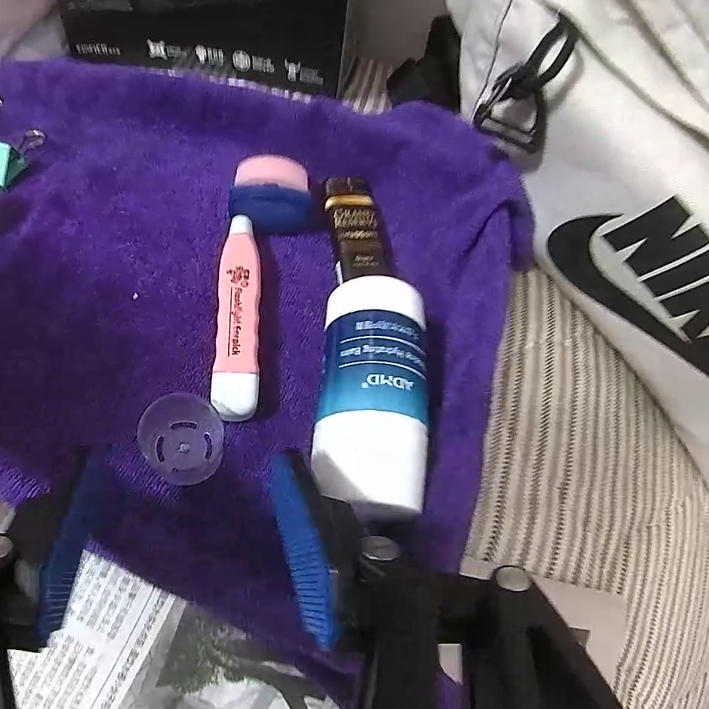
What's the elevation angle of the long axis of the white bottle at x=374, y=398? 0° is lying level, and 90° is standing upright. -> 0°
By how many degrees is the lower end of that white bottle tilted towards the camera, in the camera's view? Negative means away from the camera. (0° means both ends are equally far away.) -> 26
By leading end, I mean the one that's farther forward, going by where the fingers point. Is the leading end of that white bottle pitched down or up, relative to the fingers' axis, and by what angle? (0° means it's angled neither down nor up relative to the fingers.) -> 46° up
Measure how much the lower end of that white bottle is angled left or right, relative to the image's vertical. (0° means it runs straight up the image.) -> 1° left
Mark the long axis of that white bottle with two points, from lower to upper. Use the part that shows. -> x=368, y=522 and x=371, y=275
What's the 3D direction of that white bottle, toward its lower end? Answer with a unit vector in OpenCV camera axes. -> x=-0.01, y=0.87, z=-0.49
